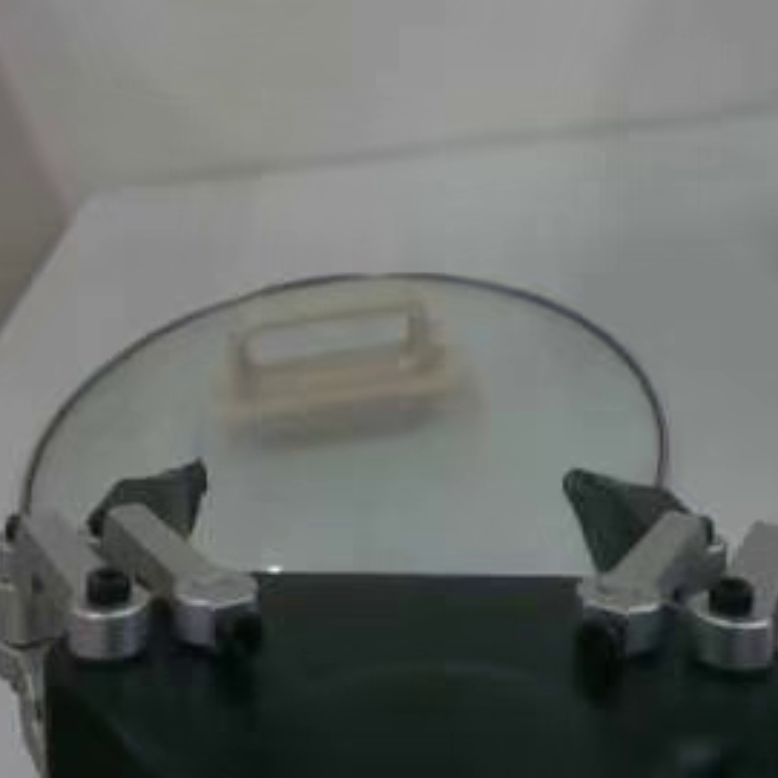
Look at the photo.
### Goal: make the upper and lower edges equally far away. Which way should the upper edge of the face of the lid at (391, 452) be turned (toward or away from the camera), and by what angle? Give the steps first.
Normal (right, down, forward): [-0.09, -0.80, -0.59]
Result: Turn it 50° toward the camera.

